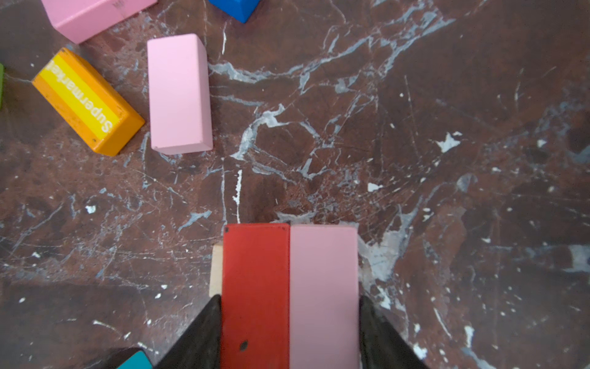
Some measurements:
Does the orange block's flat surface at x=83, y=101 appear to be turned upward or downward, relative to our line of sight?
upward
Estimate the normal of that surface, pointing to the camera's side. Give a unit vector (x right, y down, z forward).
[-0.02, -0.08, -1.00]
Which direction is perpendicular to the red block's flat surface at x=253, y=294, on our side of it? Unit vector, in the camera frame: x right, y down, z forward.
[0.00, -0.16, -0.99]
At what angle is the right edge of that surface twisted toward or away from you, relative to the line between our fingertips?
toward me by 3°
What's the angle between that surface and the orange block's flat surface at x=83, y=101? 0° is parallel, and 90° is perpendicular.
5°
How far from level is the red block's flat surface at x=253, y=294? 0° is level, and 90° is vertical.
4°
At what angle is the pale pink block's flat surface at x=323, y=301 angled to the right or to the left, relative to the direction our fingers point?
to the left by 1°
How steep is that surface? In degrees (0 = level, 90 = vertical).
4°
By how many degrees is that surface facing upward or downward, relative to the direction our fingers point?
upward by 35°
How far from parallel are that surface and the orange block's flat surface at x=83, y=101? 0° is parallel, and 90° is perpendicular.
4°
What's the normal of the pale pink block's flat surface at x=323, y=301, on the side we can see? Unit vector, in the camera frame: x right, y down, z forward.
[0.02, -0.14, -0.99]
